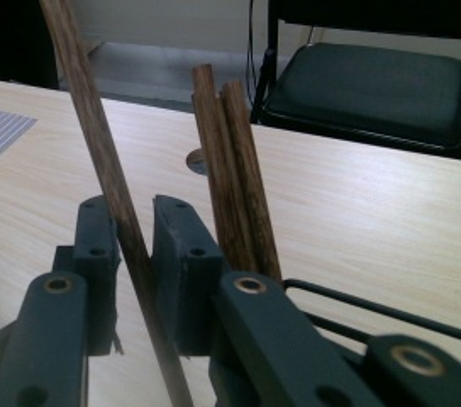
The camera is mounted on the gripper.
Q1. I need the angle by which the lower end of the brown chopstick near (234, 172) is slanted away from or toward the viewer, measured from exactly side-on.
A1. 7 degrees away from the viewer.

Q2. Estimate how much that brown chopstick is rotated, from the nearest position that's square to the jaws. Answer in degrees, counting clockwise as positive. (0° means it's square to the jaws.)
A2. -15

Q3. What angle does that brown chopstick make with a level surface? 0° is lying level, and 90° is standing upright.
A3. 52 degrees.

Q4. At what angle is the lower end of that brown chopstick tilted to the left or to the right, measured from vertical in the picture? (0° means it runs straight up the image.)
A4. 12 degrees to the right.

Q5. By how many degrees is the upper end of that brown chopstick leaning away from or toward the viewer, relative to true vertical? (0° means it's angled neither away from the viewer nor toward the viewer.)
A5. 34 degrees away from the viewer.

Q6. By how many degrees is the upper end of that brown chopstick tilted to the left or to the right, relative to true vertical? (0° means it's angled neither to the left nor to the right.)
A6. 23 degrees to the left.

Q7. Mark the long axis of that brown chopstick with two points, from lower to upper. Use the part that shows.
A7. (257, 283) and (210, 61)

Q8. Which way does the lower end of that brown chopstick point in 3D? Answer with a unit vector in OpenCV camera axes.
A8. x=0.20, y=0.96, z=0.19

